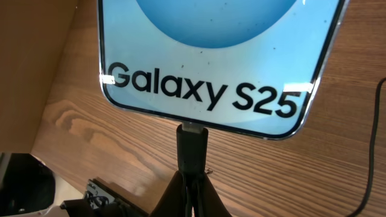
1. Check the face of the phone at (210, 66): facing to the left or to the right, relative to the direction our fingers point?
left
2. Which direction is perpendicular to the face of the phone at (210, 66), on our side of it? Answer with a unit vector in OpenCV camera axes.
(-0.19, 0.26, -0.95)
